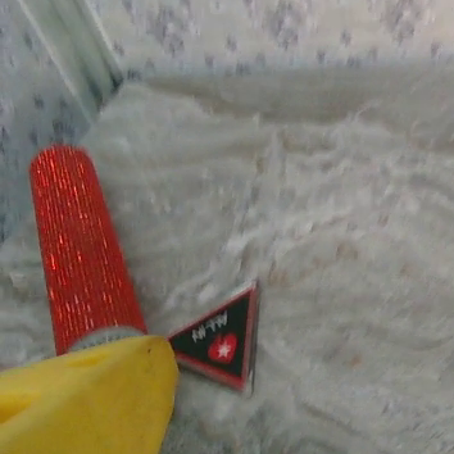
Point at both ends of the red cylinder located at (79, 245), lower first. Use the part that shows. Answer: (101, 345) and (58, 145)
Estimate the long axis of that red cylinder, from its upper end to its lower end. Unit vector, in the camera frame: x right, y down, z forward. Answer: x=0.31, y=0.59, z=-0.74
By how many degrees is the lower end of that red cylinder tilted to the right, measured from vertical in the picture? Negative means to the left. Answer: 12
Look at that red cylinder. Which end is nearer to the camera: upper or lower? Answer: lower
